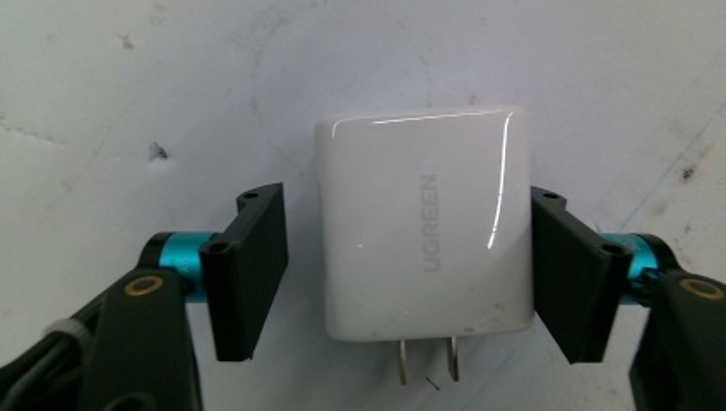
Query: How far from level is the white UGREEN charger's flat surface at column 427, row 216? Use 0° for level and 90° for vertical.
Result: 1 deg
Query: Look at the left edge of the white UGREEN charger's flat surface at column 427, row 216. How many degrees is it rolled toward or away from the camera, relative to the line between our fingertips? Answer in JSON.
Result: {"direction": "none", "degrees": 0}
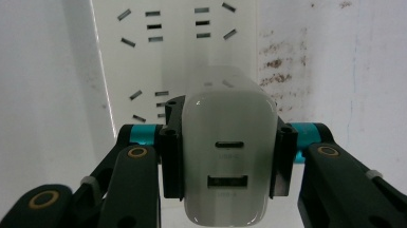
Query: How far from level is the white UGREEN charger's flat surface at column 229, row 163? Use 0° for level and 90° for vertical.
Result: 4 deg
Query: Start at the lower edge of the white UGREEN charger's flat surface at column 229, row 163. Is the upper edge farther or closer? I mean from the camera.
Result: Closer
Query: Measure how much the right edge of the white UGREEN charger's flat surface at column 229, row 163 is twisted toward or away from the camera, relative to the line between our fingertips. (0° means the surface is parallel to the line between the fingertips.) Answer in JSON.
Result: {"direction": "away", "degrees": 1}
